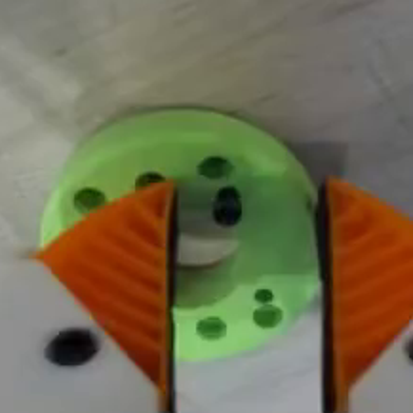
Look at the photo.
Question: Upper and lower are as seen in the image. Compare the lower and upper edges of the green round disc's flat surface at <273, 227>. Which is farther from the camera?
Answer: lower

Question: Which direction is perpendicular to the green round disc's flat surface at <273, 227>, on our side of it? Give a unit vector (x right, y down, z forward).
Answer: (-0.04, 0.55, -0.84)

